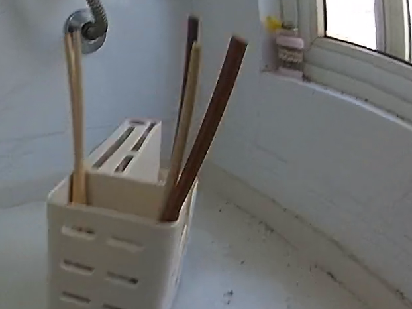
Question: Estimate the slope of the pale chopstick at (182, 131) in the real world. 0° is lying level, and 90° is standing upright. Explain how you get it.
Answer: Ends: upper (196, 42); lower (160, 218)
Axis, lower to upper (right, down, forward): (0.27, -0.85, -0.46)
Up: (0.13, -0.95, -0.30)
Result: 76°

